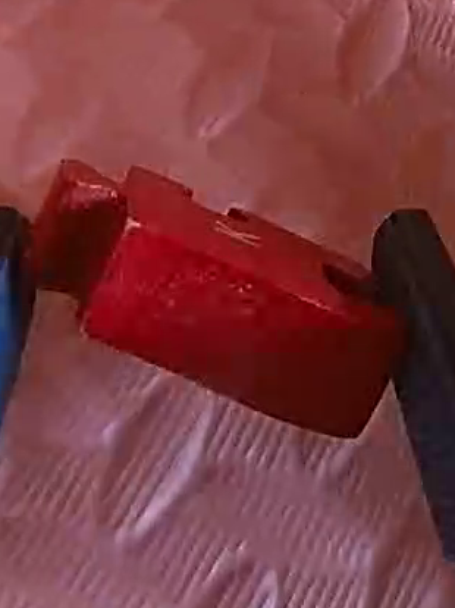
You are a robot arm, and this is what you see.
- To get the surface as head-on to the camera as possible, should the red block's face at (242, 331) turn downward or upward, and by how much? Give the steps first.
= Normal (right, down, forward): [-0.10, 0.47, -0.88]
Result: Turn it upward by 30 degrees
